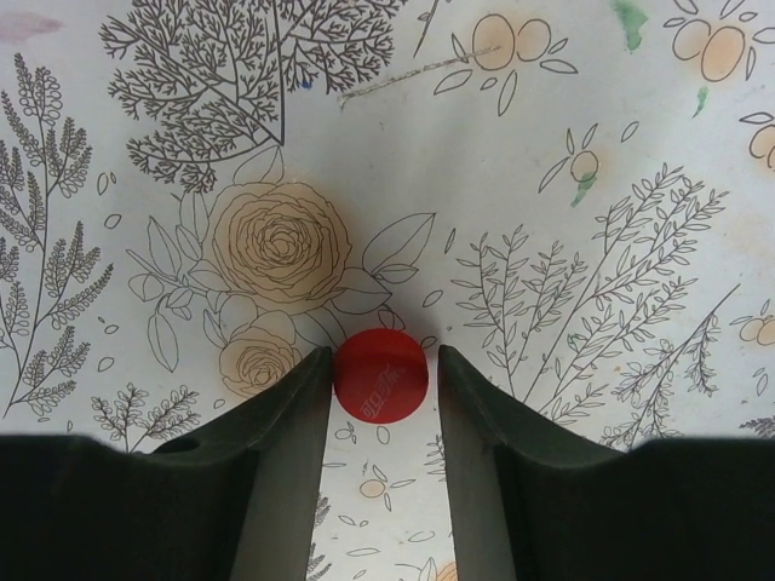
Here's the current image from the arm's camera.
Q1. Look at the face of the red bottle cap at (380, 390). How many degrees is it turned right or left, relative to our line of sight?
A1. 3° right

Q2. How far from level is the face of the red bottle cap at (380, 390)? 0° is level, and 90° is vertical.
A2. 1°

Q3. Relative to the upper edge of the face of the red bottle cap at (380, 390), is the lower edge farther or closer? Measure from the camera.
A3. Farther

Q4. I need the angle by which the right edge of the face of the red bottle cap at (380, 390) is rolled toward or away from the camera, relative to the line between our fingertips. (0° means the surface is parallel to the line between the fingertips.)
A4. 3° away

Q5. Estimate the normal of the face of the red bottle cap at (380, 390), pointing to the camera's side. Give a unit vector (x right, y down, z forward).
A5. [0.05, 0.41, -0.91]

